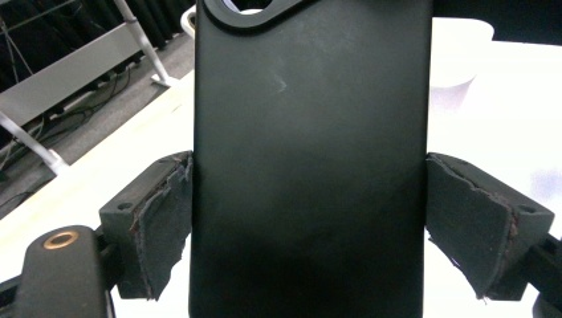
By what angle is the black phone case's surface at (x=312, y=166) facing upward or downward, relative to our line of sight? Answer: 3 degrees up
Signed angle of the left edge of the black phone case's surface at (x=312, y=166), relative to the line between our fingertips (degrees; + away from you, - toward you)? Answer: 4
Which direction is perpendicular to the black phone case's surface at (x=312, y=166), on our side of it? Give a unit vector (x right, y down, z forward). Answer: (-0.06, -0.07, -1.00)
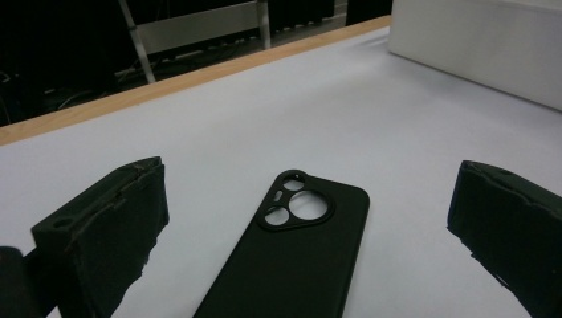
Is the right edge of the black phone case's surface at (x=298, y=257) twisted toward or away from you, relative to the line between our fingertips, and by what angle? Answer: 2 degrees toward
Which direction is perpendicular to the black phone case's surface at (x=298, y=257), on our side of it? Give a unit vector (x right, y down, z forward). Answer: (-0.03, -0.75, -0.66)
